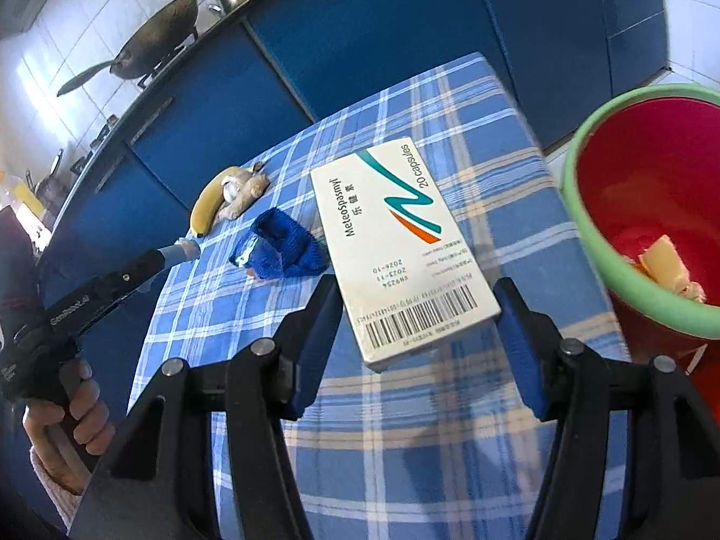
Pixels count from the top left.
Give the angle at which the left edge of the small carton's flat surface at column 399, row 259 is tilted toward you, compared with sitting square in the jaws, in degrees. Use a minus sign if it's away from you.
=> -3
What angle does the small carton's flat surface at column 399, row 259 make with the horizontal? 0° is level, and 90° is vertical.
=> 23 degrees
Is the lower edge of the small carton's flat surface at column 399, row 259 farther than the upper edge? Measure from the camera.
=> No
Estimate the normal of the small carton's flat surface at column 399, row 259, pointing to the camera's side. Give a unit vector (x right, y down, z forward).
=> x=-0.21, y=-0.38, z=-0.90
